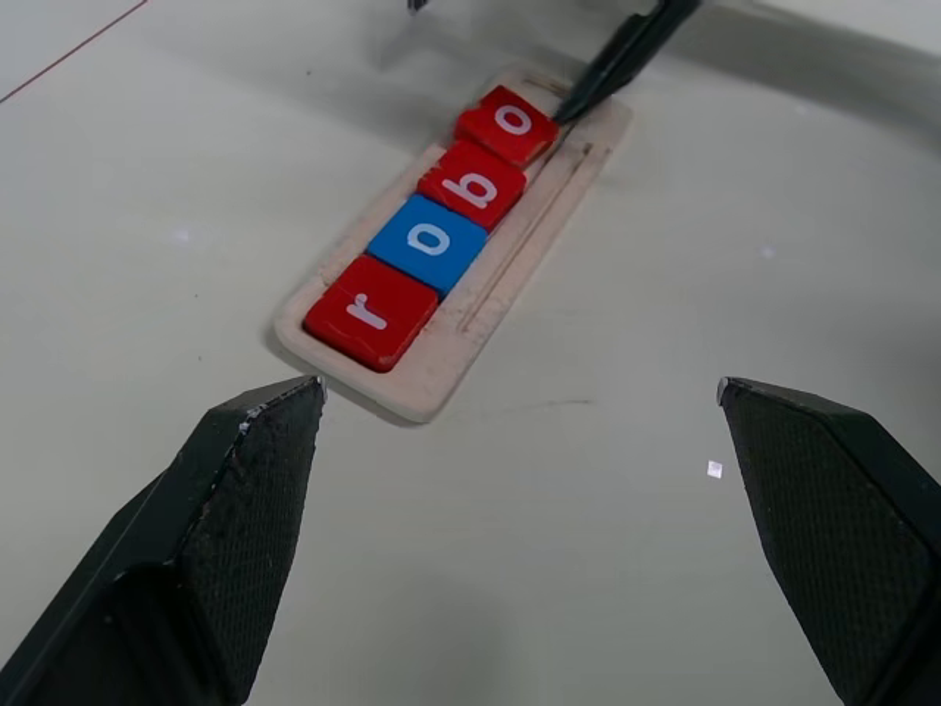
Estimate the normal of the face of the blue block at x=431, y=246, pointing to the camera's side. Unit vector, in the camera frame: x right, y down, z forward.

x=0.14, y=-0.47, z=-0.87

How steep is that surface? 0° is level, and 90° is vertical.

1 deg

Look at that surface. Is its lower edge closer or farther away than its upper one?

closer

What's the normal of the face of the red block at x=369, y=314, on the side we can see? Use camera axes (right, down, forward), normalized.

x=0.13, y=-0.47, z=-0.88

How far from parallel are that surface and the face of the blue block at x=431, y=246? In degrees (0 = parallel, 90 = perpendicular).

1 deg

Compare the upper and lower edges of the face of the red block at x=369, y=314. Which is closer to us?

lower

